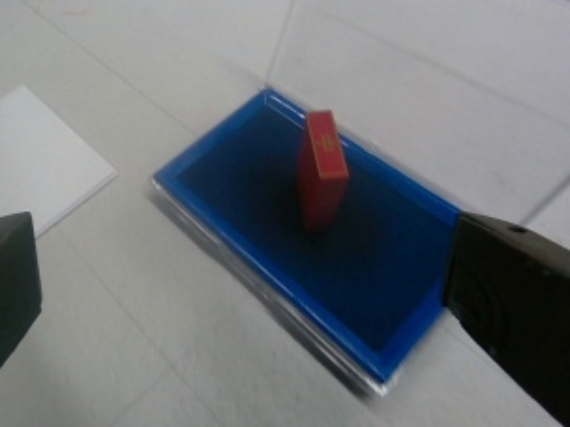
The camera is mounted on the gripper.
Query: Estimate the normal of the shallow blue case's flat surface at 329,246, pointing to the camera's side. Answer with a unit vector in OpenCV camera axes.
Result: [0.08, -0.50, -0.86]
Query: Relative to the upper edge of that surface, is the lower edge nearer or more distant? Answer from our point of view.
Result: nearer
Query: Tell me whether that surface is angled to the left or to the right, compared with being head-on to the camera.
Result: right
